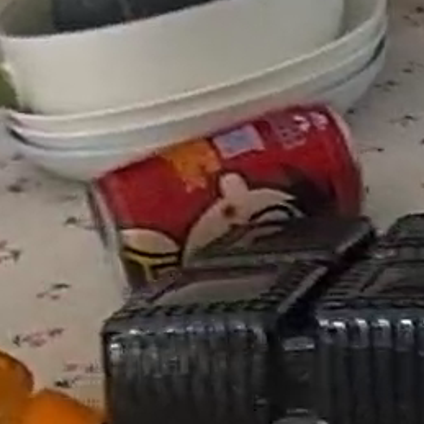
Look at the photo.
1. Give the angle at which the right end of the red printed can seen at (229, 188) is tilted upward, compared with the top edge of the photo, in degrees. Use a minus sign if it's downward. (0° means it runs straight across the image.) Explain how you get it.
Ends: right (355, 149); left (106, 233)
Result: 19
